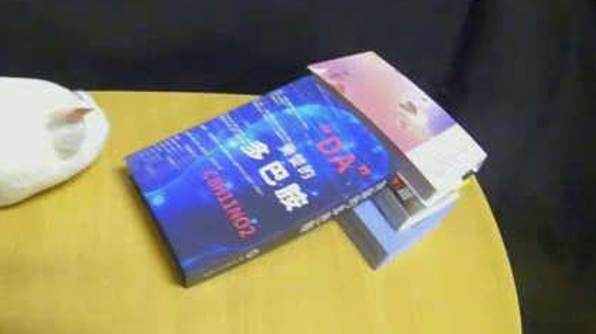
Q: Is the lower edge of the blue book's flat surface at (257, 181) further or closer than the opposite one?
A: closer
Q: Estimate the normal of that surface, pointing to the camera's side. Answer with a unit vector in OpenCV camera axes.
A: [0.10, -0.60, -0.79]
